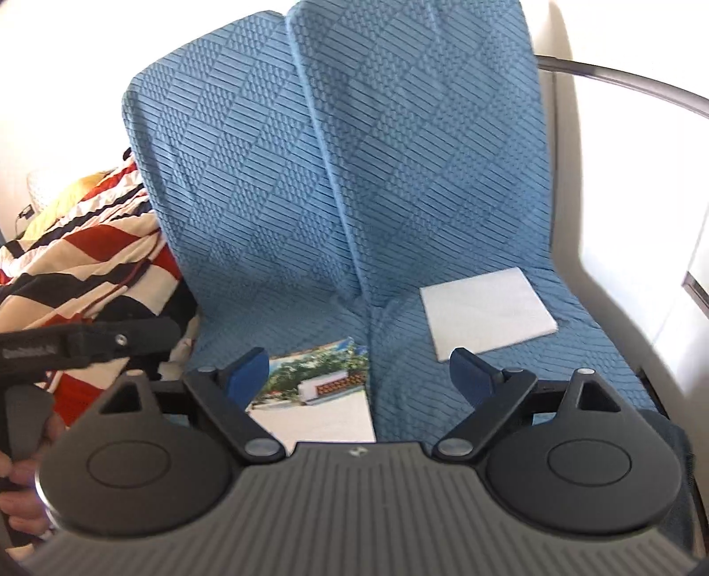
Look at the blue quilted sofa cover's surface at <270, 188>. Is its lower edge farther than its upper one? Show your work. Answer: Normal (right, down, forward): x=-0.09, y=0.57, z=-0.82
Result: yep
